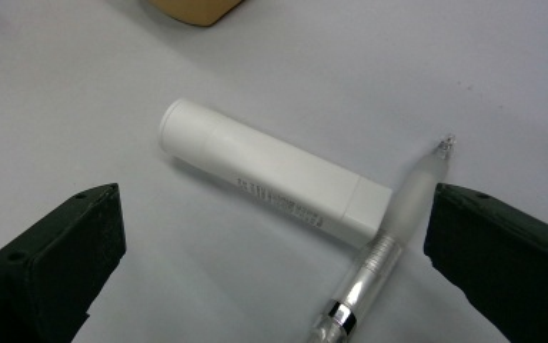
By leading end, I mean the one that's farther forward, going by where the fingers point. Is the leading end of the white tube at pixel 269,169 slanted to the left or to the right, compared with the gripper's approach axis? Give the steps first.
Ends: left 164,116; right 379,225
Axis, right to left (right, down, forward): (-0.88, -0.45, 0.17)
Fingers: (-0.09, -0.30, 0.95)
Result: left
